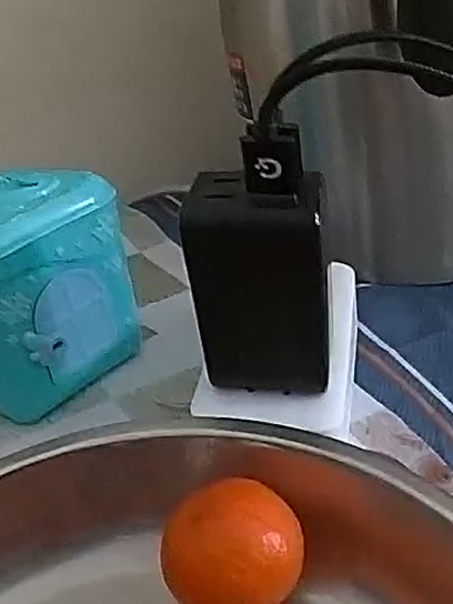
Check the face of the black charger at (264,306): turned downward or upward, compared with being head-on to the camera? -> Down.
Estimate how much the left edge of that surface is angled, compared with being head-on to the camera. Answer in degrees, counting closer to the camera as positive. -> -8
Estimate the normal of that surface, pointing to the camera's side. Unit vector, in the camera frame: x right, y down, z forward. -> (-0.15, 0.53, -0.84)
